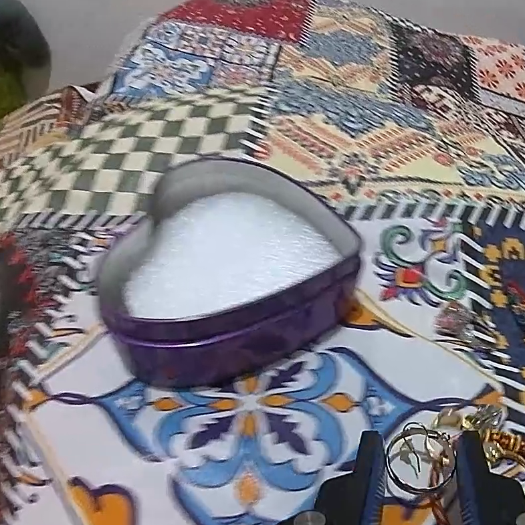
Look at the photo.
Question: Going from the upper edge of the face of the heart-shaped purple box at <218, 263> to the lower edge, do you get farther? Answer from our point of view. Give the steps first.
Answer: Normal (right, down, forward): (-0.04, -0.75, -0.66)
Result: no

